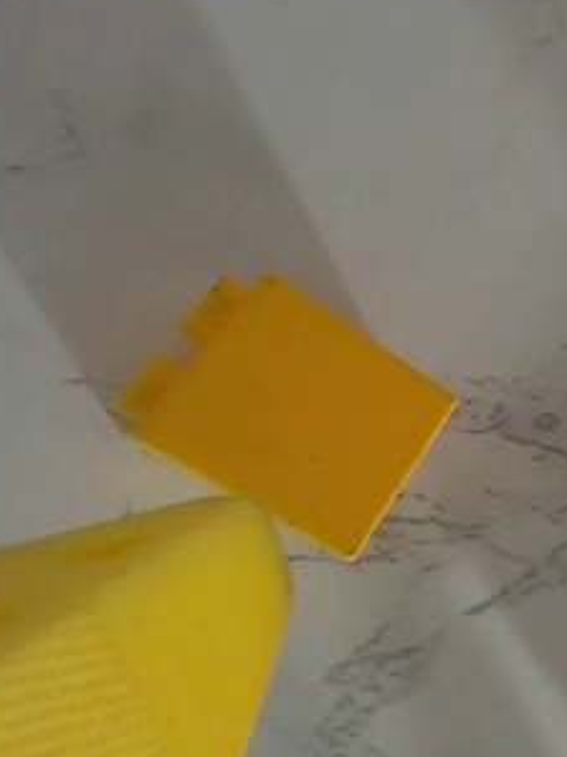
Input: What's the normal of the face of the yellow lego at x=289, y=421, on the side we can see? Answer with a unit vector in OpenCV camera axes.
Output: [0.14, -0.02, -0.99]
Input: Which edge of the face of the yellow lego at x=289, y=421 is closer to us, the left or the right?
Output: The left edge.
